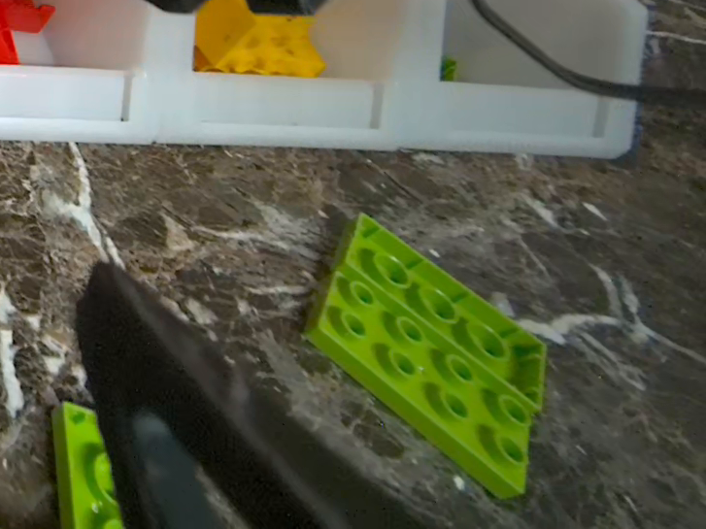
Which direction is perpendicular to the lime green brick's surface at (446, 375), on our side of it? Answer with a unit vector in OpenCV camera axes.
x=0.58, y=-0.51, z=-0.63
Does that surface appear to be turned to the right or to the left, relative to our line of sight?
right
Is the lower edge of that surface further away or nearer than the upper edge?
nearer
